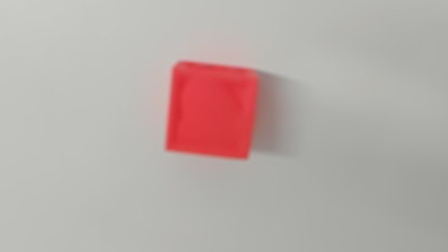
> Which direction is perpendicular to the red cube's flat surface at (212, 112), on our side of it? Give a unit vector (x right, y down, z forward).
[0.04, 0.16, -0.99]
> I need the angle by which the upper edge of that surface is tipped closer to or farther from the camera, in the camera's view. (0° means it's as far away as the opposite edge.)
8 degrees closer
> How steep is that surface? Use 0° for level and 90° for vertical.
3 degrees
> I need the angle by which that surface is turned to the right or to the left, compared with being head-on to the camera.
1 degree right
